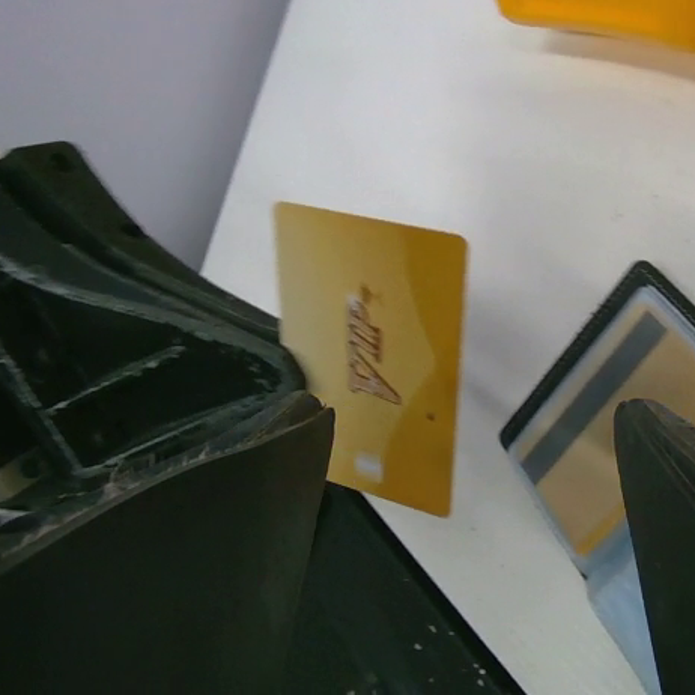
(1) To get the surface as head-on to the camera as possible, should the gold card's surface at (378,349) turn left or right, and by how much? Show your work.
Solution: Normal (right, down, forward): x=-0.50, y=0.38, z=-0.78
Result: turn it 30 deg right
